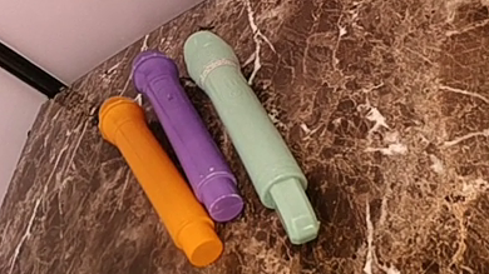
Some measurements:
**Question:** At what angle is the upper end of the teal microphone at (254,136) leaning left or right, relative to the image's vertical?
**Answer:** 30 degrees left

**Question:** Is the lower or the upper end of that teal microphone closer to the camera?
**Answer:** lower

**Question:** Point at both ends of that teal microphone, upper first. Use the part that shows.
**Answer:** (191,35) and (310,241)

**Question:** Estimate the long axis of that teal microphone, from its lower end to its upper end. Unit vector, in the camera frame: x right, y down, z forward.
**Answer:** [-0.34, -0.63, 0.70]

